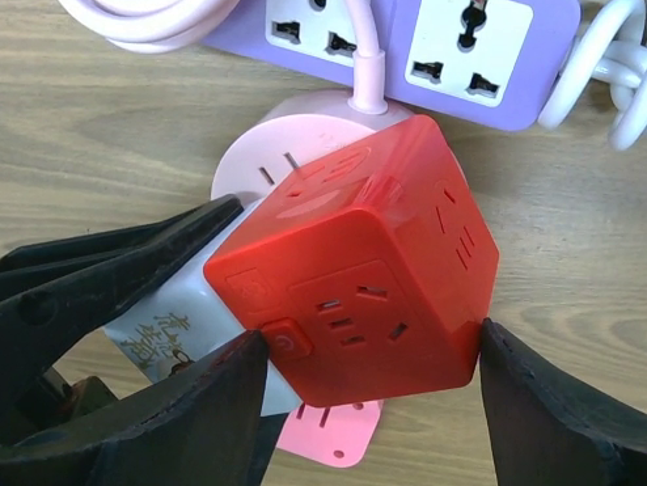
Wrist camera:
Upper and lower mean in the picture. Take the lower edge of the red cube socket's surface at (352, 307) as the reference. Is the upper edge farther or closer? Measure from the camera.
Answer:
Closer.
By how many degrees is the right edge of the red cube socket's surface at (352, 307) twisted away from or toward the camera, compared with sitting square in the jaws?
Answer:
Toward by 11°.
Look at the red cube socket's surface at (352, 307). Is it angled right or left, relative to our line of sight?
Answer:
Left.
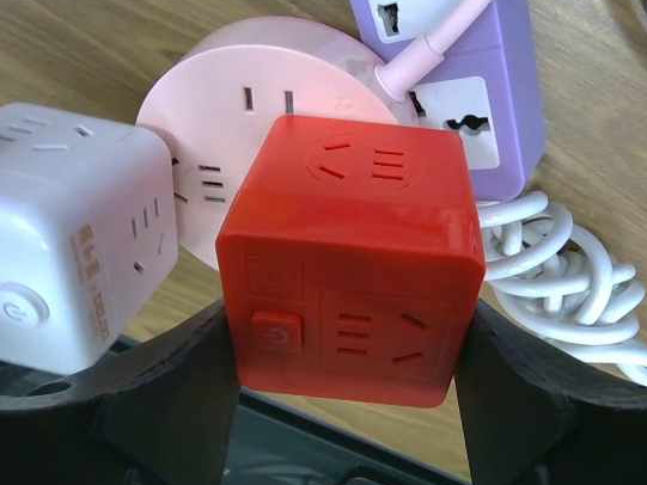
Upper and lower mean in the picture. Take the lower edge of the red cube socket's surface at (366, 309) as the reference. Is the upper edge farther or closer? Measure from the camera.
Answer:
Closer.
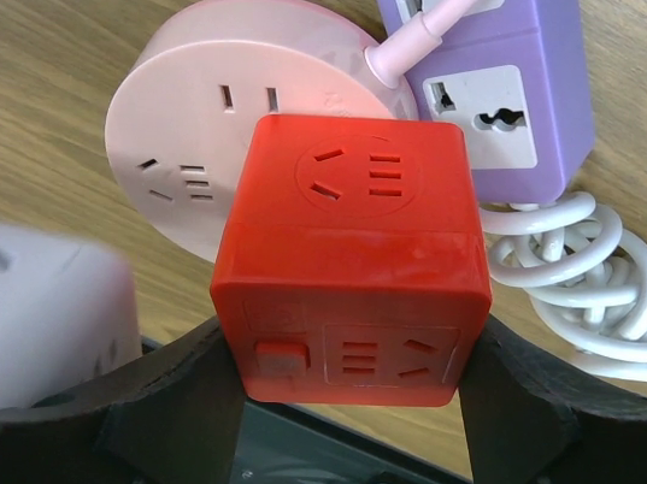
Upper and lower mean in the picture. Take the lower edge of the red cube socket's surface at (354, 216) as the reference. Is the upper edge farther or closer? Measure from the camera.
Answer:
Farther.
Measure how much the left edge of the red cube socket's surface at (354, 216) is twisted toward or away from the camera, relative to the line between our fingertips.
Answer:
Toward by 4°.
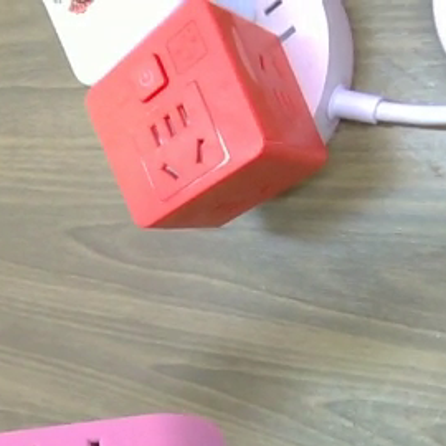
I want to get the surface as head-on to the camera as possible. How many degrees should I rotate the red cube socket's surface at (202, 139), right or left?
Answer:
Turn it right by 30°.
